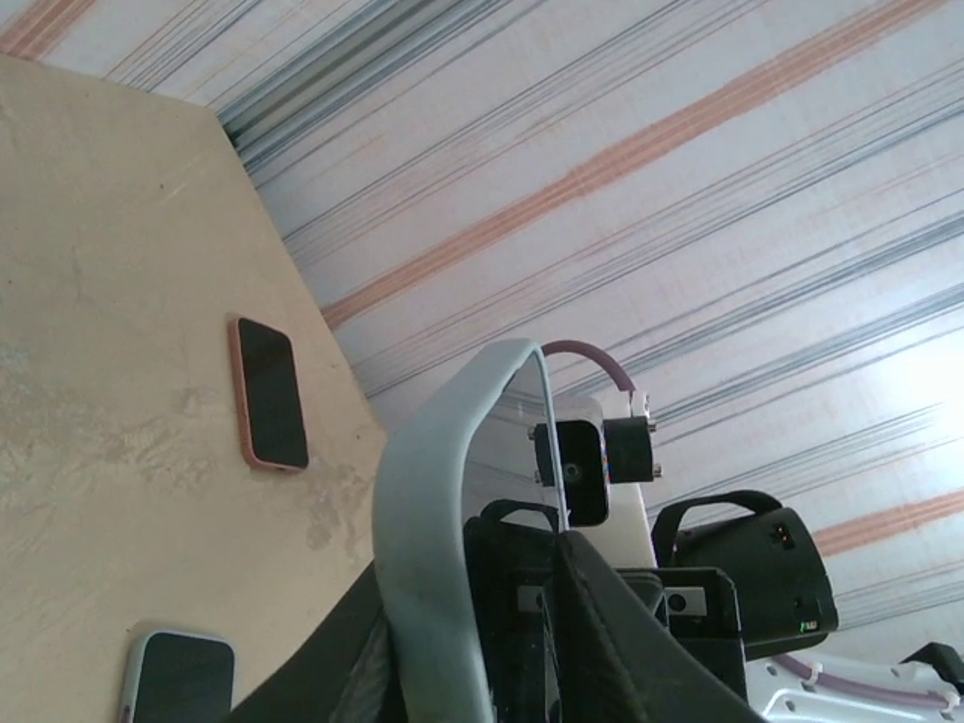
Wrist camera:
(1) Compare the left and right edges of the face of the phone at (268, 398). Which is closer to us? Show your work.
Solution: Normal (right, down, forward): [0.86, -0.40, -0.32]
Result: Left.
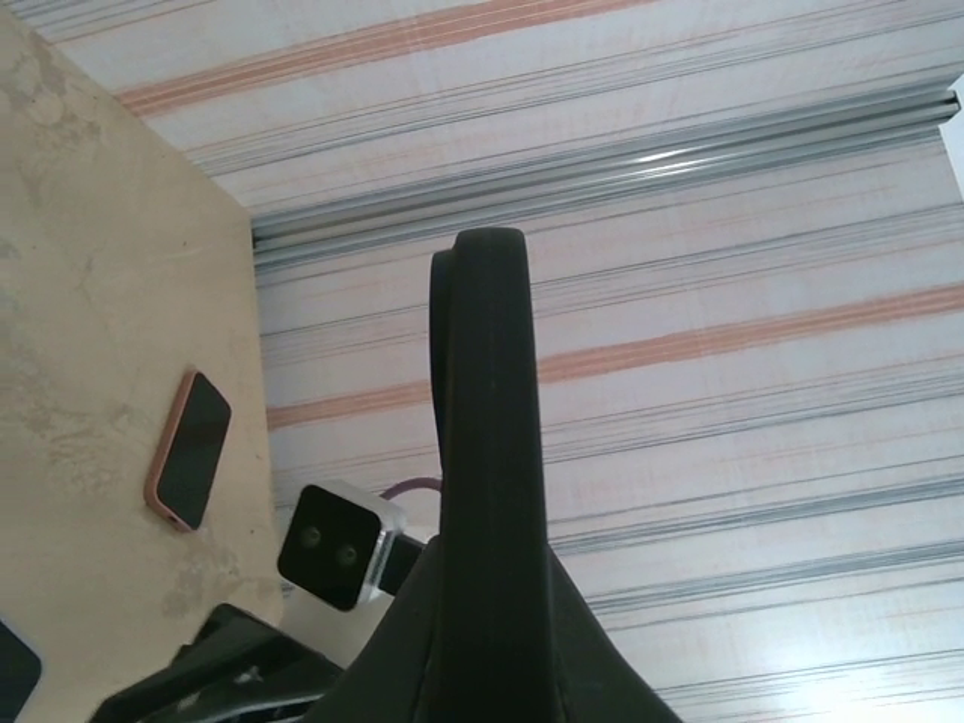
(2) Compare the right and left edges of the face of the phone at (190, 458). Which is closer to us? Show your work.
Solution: Normal (right, down, forward): [0.98, -0.19, -0.11]
Result: Left.
